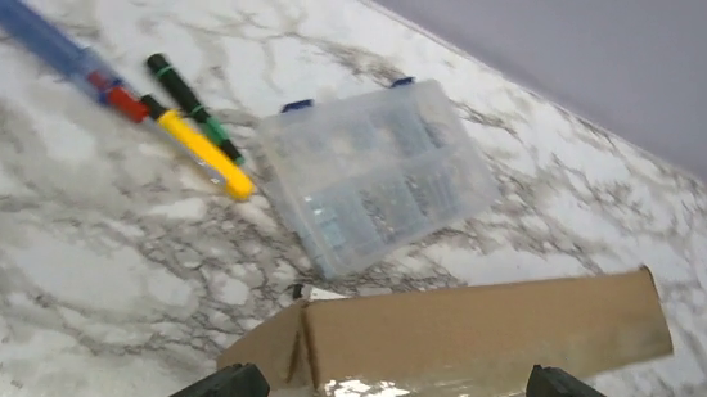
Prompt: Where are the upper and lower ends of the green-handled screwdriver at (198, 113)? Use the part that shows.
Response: (150, 56) and (241, 164)

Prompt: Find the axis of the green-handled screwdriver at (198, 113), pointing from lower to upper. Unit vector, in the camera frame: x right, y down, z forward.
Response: x=-0.63, y=-0.77, z=0.04

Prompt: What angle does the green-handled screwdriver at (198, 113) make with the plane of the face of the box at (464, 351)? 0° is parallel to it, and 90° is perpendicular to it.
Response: 3 degrees

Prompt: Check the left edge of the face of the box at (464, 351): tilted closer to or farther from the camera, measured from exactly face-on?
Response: closer

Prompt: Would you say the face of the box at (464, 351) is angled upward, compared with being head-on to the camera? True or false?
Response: true

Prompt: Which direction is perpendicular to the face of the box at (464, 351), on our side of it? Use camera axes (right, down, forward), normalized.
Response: x=0.41, y=-0.44, z=-0.80

